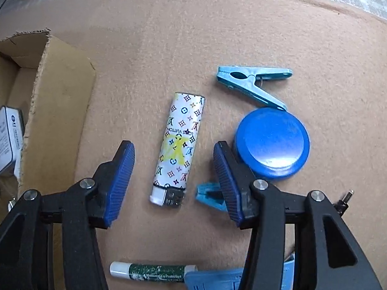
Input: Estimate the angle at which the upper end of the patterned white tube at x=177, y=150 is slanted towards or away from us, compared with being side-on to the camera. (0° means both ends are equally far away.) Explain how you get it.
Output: Ends: upper x=189, y=93; lower x=163, y=206
Axis, lower to upper (right, down, forward): x=0.21, y=-0.98, z=-0.02
Result: Towards by 4°
